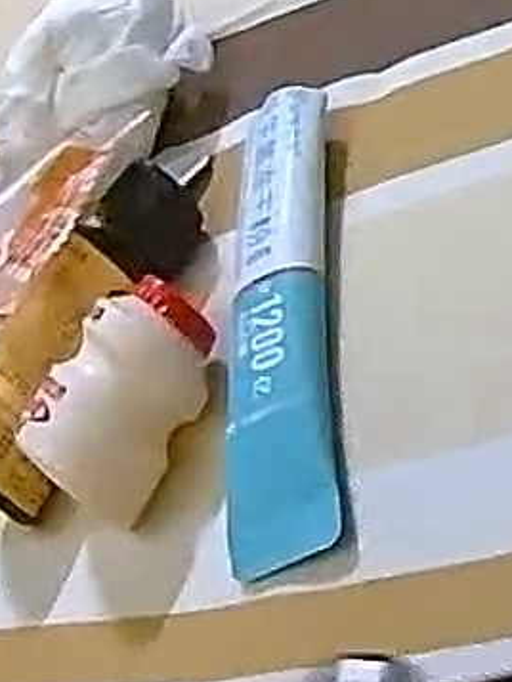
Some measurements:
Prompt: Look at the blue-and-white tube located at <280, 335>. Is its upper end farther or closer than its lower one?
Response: farther

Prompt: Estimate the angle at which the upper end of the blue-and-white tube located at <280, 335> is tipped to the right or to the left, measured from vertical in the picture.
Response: 0 degrees

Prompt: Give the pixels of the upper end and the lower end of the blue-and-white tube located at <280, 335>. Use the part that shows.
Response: <290, 85> and <294, 585>

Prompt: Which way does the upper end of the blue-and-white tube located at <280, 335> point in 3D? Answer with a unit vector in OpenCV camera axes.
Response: (0.03, -0.84, 0.54)

